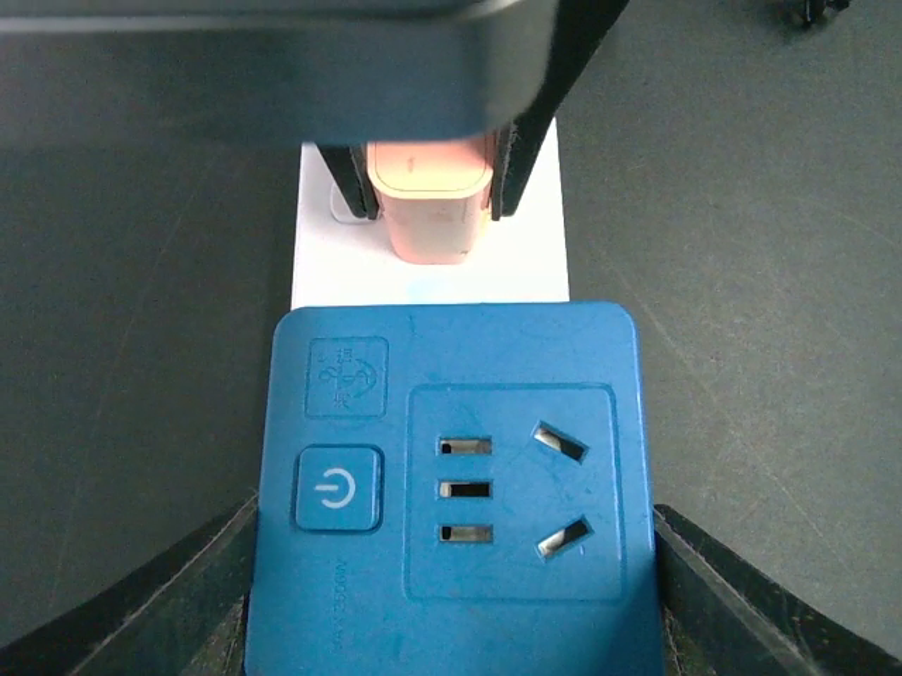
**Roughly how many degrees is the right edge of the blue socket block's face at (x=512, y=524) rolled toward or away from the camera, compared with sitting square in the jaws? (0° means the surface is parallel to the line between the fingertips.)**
3 degrees toward the camera

